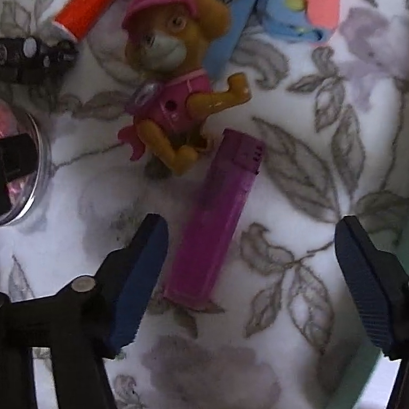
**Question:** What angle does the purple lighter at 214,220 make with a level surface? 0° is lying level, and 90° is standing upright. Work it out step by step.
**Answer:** Ends: upper 247,135; lower 182,305
Axis, lower to upper (right, down, forward): (0.36, -0.93, -0.03)
Up: (-0.17, -0.05, -0.98)
Result: 1 degree

